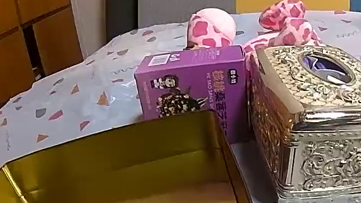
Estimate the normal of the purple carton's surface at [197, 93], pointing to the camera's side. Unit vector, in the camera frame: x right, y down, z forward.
(-0.11, 0.41, -0.91)
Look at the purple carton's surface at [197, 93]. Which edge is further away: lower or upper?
Lower.
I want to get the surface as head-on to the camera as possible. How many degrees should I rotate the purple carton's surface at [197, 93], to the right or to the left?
Turn it 4° right.
